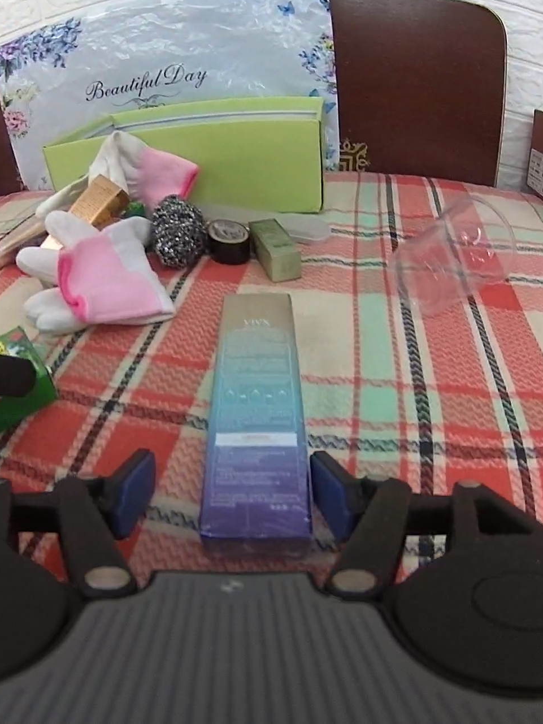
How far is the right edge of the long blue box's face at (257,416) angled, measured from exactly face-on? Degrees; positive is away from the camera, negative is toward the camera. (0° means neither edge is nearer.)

-2

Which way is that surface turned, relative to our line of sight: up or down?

Up

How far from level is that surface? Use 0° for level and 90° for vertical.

1 degree

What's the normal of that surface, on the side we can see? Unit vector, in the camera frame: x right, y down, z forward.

x=-0.01, y=-0.74, z=-0.67

